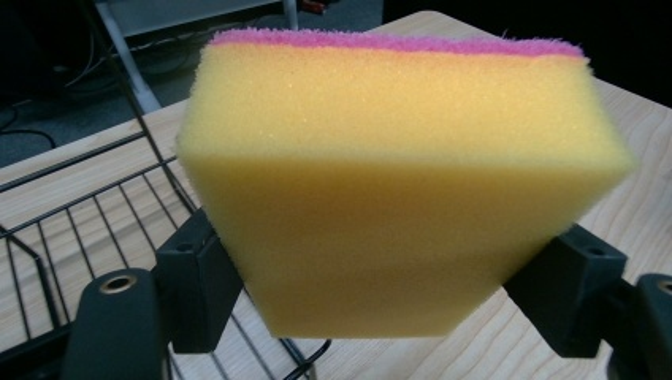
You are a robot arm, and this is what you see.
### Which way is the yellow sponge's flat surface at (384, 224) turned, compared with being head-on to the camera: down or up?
down

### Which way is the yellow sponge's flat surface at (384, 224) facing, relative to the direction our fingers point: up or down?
down

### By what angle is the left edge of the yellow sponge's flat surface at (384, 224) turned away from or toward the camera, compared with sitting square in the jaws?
0 degrees

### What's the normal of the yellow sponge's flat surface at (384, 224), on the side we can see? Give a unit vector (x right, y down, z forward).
[0.00, 0.81, -0.59]

